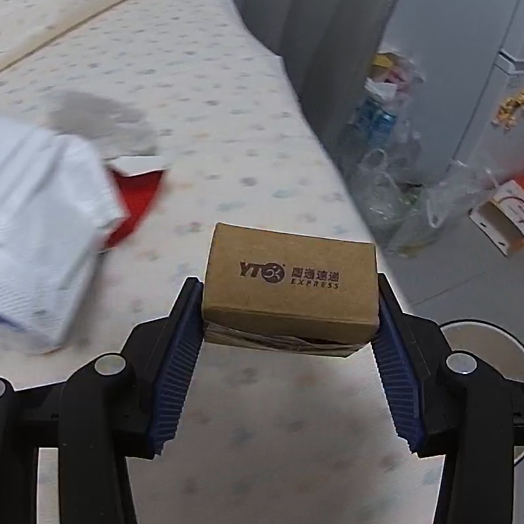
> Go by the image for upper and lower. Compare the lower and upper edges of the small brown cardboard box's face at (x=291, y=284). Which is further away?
Upper.
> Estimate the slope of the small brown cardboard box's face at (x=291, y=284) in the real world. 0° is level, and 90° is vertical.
8 degrees.
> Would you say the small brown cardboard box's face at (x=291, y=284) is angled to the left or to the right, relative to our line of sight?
Right.
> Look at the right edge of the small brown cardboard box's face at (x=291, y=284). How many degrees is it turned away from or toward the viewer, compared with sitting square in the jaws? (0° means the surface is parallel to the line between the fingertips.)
7 degrees away.
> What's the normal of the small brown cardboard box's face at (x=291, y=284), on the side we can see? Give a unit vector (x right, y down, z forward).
[0.10, -0.44, -0.89]
